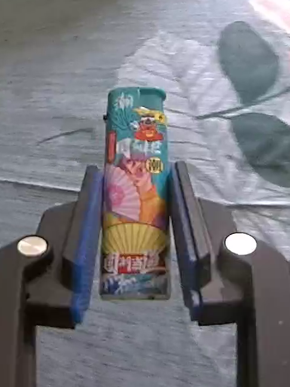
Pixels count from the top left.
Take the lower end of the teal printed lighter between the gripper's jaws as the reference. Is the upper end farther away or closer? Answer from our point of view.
farther away

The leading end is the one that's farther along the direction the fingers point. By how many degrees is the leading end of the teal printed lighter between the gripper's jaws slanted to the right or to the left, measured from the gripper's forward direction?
right by 1 degree

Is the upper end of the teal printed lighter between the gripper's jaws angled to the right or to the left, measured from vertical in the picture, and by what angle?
right by 2 degrees

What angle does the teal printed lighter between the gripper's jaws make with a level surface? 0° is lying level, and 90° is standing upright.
7 degrees

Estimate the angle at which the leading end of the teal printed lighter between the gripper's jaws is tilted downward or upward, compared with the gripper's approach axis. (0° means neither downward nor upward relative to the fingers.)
up by 37 degrees

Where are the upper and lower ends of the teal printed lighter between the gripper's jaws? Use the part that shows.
<138, 86> and <132, 300>

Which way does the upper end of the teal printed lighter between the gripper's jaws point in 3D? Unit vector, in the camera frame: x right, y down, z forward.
x=0.01, y=-0.93, z=0.36

